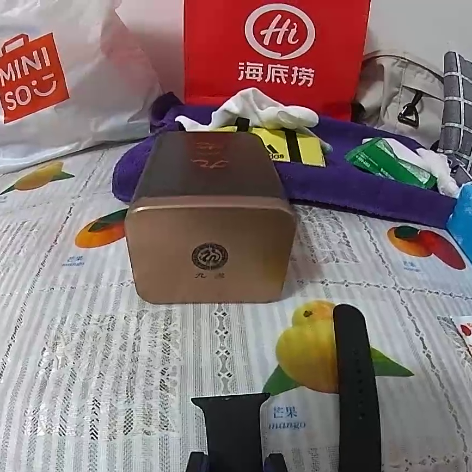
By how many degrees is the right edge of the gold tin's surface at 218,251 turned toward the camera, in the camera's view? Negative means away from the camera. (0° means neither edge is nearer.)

-3

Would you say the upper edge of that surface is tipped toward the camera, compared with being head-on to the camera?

yes

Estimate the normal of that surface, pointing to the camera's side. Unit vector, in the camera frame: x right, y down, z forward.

(0.08, 0.53, -0.84)

